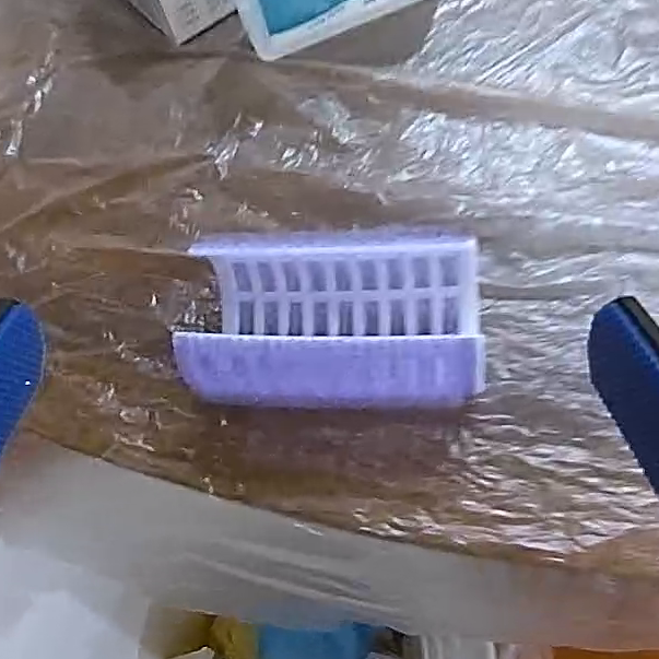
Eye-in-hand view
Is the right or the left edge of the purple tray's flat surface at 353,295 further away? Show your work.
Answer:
Normal (right, down, forward): x=-0.23, y=-0.03, z=-0.97
Result: Left
